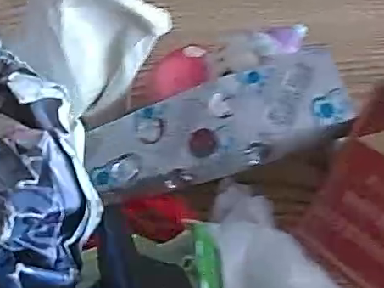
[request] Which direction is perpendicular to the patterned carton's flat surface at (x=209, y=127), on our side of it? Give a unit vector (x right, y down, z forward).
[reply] x=-0.27, y=-0.37, z=-0.89
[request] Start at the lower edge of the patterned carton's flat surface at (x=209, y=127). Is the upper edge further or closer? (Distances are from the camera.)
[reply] further
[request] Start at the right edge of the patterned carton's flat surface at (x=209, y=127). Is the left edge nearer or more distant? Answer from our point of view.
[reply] more distant
